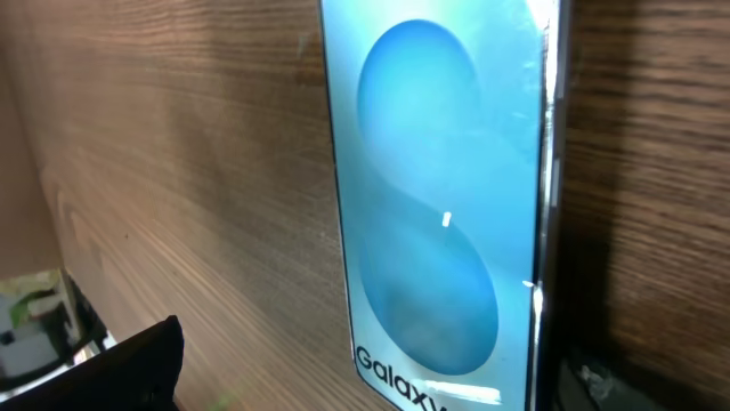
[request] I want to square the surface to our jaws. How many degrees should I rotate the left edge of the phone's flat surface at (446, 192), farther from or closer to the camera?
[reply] Turn it closer to the camera by 43 deg
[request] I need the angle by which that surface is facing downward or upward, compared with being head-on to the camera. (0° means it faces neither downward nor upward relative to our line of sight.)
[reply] Down by 15 deg
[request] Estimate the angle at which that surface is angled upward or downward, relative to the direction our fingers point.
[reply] Up by 4 deg
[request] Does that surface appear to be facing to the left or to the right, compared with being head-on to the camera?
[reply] Left
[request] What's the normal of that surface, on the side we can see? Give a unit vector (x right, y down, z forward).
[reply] (-0.68, 0.26, -0.69)
